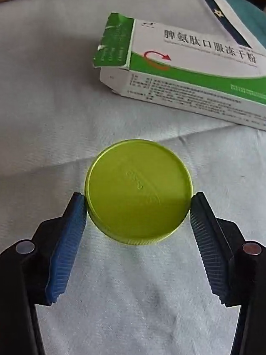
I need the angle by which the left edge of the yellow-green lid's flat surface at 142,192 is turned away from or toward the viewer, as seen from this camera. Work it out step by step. Normal (right, down, forward): x=0.11, y=-0.36, z=-0.93
Result: 8 deg toward
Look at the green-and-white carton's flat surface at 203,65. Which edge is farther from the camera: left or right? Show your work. Normal (right, down, forward): x=0.19, y=-0.37, z=-0.91
Result: right
